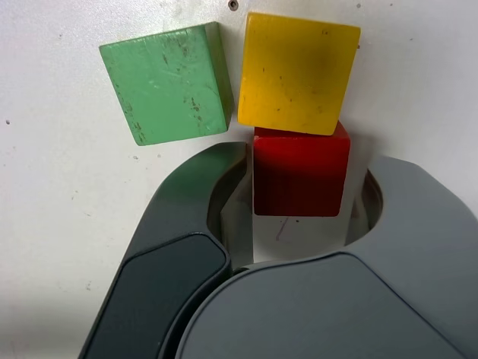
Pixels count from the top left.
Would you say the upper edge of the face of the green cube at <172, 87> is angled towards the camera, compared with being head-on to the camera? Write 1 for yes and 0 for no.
1

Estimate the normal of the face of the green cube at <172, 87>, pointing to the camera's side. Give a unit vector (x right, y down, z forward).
(-0.05, 0.48, -0.87)

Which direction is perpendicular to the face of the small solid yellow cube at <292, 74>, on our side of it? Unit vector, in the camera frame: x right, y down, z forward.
(-0.08, 0.45, -0.89)

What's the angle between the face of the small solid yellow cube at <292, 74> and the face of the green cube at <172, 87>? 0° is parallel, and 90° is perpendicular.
3 degrees

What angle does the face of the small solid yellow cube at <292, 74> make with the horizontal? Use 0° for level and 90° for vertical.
4 degrees

